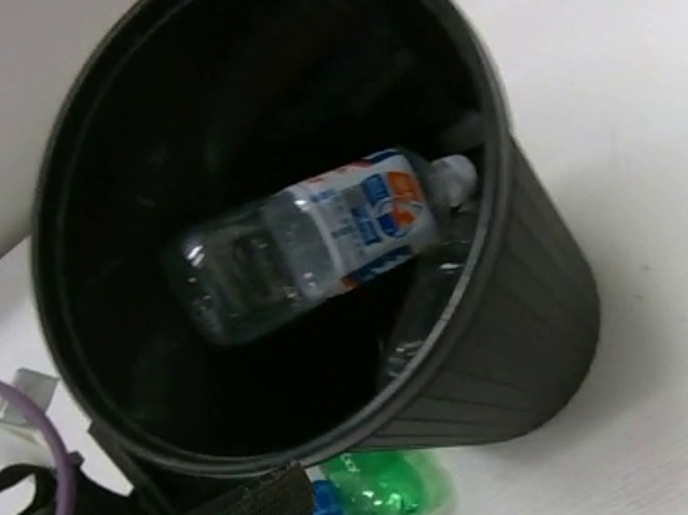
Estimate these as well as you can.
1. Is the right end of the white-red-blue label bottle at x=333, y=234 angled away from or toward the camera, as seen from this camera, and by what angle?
away from the camera by 23°
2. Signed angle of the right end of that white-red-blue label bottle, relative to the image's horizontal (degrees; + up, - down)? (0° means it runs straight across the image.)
26
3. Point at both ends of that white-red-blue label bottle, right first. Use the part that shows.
x=473, y=164 and x=186, y=308
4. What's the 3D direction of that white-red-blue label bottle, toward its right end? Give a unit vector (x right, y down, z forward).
[0.81, -0.45, 0.37]
